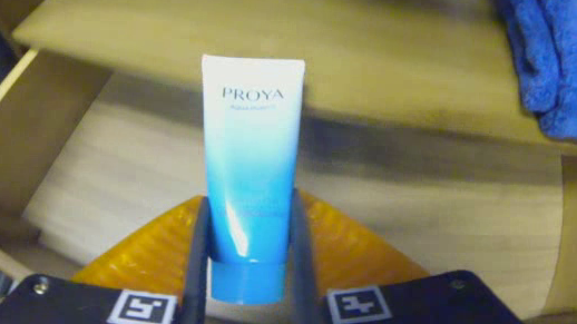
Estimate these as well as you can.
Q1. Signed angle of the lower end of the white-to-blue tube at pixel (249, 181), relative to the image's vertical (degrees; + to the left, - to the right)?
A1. 3

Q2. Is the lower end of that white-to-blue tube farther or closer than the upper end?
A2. Farther

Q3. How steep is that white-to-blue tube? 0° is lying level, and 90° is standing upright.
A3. 36 deg

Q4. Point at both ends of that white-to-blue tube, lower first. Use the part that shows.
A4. (243, 304) and (255, 56)

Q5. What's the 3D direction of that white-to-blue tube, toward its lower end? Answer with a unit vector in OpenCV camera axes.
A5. [-0.05, 0.97, 0.25]

